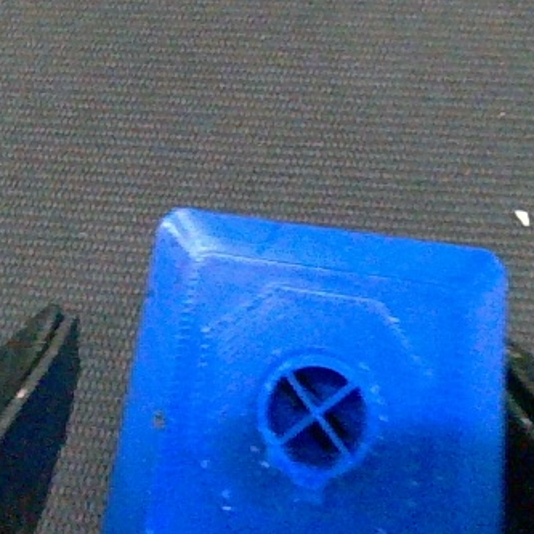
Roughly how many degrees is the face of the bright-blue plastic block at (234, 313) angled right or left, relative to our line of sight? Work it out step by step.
Normal (right, down, forward): (0.04, -0.19, -0.98)
Result: 0 deg

